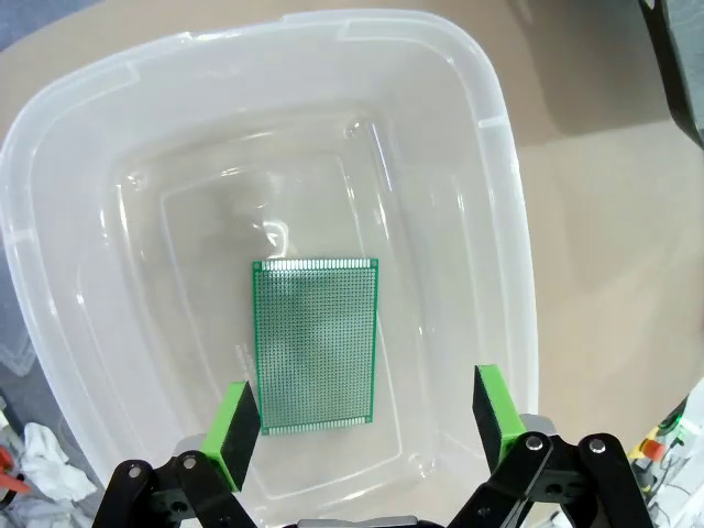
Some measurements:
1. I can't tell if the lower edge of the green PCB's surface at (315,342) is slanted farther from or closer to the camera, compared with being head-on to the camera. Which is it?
Farther
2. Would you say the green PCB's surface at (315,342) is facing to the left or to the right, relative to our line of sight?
Right
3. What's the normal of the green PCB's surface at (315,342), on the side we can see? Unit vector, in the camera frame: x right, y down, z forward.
[0.28, 0.15, -0.95]
